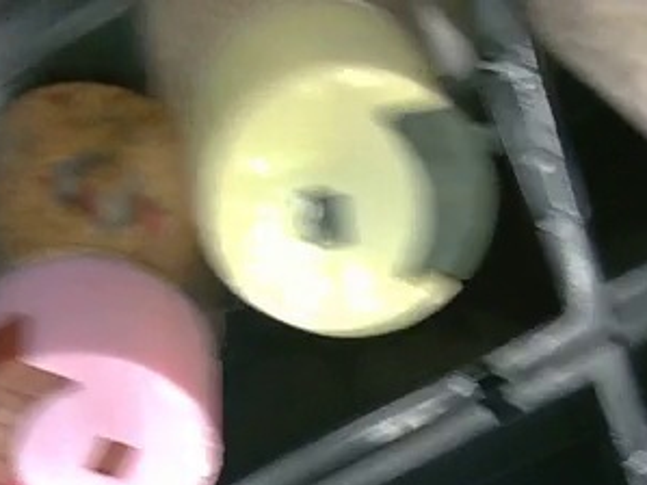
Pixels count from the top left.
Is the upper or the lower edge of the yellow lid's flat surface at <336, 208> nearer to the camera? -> Upper.
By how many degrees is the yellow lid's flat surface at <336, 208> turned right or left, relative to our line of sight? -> Right by 9 deg.
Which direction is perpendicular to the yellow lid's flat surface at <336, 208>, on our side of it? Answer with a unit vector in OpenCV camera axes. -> (0.13, 0.45, -0.88)
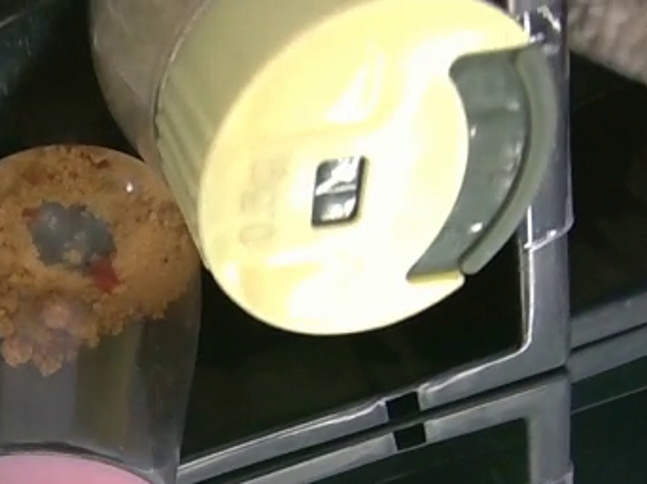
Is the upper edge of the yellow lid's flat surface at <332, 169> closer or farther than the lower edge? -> Closer.
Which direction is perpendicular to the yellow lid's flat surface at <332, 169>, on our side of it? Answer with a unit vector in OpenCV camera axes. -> (0.31, 0.40, -0.86)
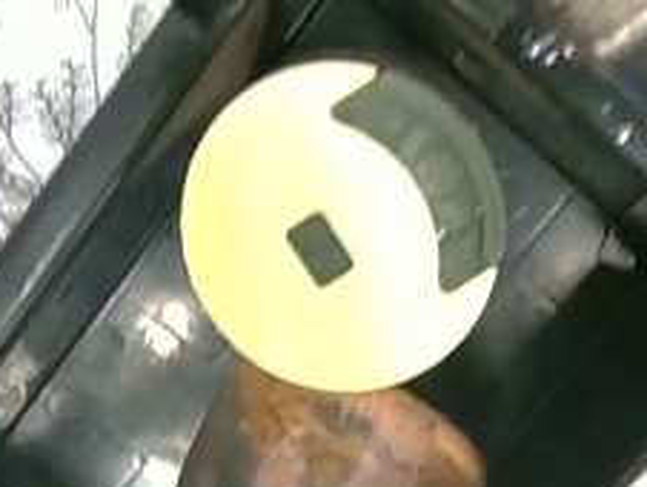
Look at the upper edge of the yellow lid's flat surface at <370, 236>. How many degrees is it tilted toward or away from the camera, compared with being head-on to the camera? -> Toward by 5 deg.
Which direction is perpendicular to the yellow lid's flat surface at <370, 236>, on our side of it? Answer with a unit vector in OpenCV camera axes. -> (0.00, 0.09, -1.00)
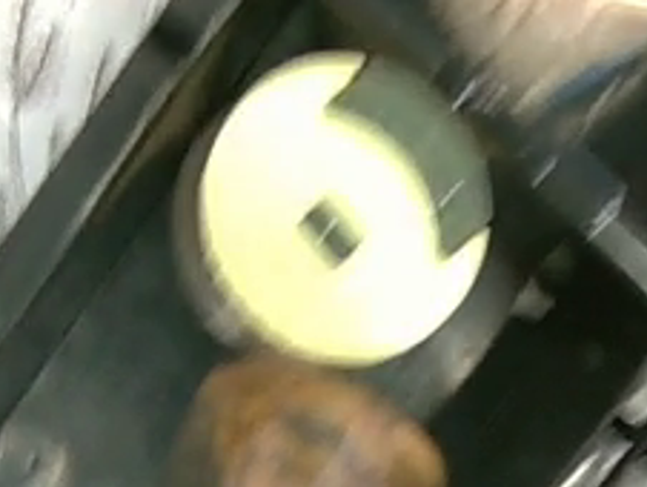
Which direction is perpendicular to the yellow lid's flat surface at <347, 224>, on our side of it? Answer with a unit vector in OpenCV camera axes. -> (0.06, -0.03, -1.00)
